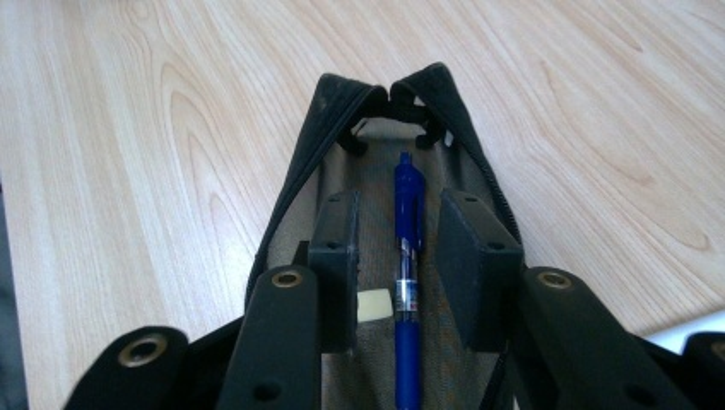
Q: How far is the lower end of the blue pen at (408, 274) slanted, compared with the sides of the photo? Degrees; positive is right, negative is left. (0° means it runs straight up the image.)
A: -1
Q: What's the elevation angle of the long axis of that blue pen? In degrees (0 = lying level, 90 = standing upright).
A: 0°
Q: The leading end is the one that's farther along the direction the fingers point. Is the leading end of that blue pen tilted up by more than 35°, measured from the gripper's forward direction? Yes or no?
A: yes
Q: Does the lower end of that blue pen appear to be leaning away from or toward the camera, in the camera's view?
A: toward the camera
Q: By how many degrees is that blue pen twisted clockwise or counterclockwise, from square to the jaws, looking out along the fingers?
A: 4° clockwise
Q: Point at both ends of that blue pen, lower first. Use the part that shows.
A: (406, 409) and (409, 152)
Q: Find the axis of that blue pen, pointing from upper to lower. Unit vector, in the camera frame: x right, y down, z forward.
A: [-0.06, 0.93, -0.36]
